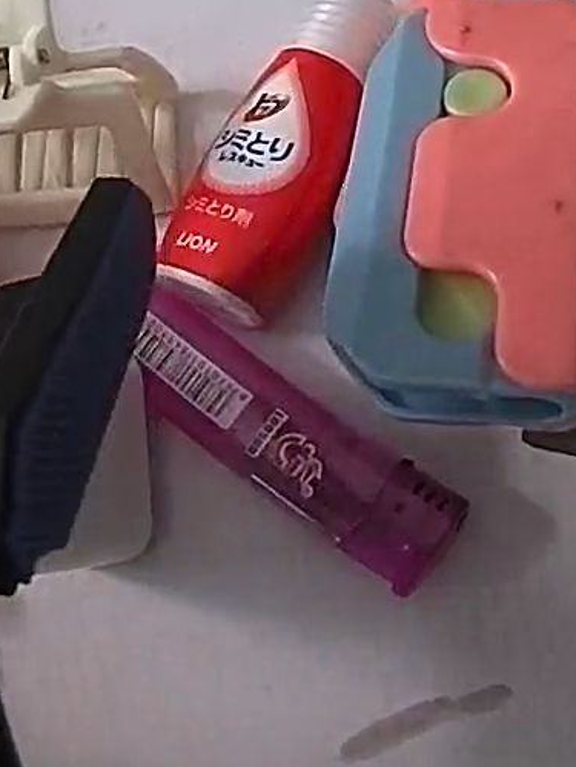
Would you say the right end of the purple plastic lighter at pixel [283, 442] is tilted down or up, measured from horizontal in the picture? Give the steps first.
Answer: Ends: right [444, 554]; left [130, 319]
Result: Down.
